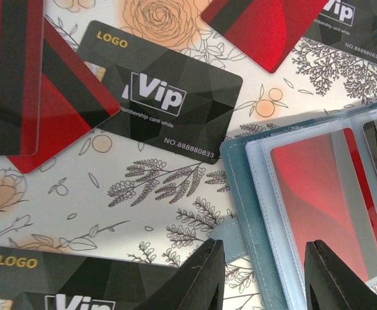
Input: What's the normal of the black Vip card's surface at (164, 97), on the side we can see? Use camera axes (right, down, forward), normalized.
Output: (0.00, -0.11, -0.99)
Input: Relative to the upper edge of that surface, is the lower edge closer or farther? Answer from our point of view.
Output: closer
